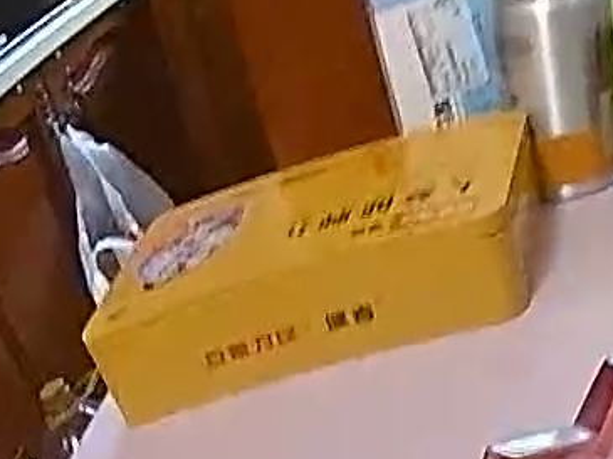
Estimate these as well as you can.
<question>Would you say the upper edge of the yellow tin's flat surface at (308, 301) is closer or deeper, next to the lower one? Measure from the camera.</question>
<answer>Closer.</answer>
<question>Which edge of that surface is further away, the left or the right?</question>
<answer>Left.</answer>
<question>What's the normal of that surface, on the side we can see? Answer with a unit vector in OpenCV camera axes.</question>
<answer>x=-0.25, y=0.33, z=-0.91</answer>
